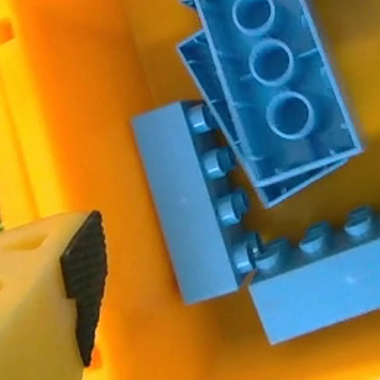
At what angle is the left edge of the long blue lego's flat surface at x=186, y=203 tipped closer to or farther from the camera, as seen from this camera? farther by 18 degrees
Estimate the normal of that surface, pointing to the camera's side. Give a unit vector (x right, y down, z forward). [-0.31, 0.15, -0.94]
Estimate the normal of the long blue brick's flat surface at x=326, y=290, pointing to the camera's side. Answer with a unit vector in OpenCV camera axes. [-0.33, 0.12, -0.94]
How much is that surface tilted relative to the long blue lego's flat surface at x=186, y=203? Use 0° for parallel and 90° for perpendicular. 2 degrees
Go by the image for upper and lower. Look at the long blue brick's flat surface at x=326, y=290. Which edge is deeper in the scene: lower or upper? lower
